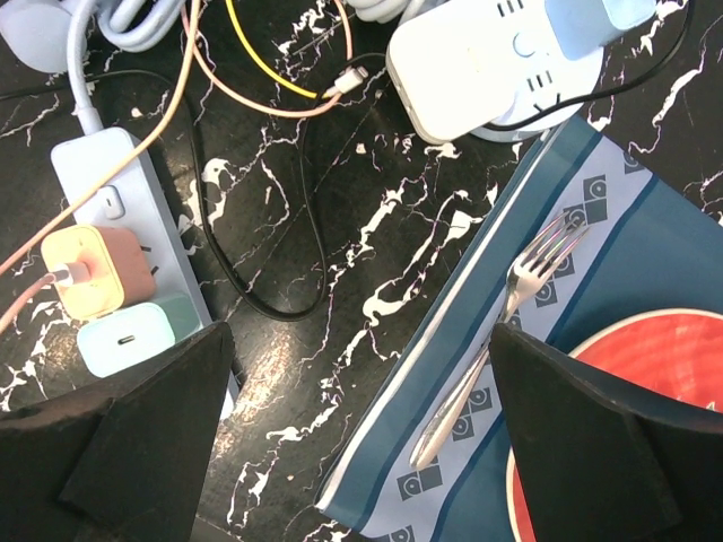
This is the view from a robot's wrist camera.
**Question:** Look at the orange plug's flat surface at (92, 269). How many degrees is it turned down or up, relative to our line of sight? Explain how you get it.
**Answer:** Normal (right, down, forward): (0.14, 0.00, -0.99)
Result: 0°

